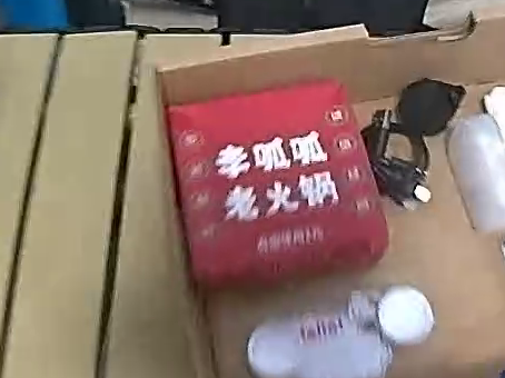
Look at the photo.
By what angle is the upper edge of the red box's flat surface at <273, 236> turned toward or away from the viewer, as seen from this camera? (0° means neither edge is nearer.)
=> 22 degrees away
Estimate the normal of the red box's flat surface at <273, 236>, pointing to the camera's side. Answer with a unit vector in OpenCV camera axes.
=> [0.01, -0.43, -0.90]
